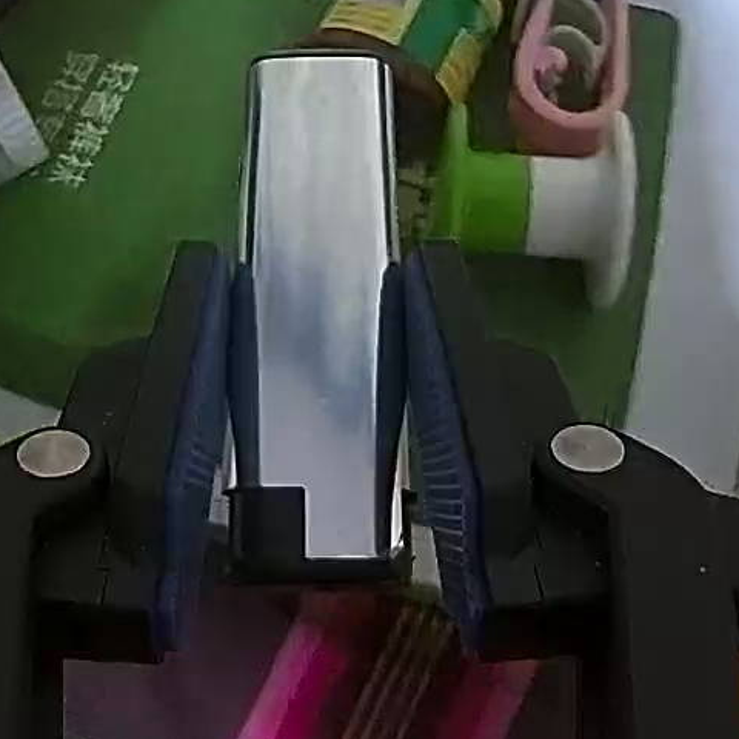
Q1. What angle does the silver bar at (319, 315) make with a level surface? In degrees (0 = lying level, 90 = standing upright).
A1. 2 degrees

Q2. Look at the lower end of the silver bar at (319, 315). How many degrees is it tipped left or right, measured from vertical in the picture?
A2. 2 degrees left

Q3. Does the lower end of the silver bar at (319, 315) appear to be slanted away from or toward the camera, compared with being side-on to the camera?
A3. Toward

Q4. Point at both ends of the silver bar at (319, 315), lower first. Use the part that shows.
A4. (309, 576) and (327, 52)

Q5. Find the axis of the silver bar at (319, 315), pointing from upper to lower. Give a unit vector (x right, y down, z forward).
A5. x=-0.01, y=0.97, z=-0.26

